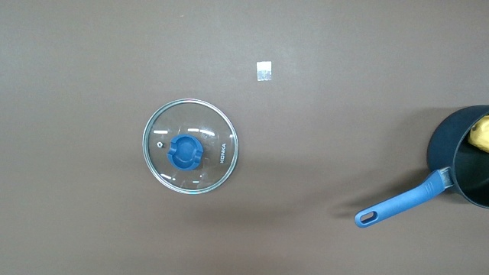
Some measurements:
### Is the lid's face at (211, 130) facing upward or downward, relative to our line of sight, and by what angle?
Downward by 3 degrees.

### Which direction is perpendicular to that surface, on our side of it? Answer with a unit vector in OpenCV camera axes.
x=-0.02, y=0.08, z=-1.00

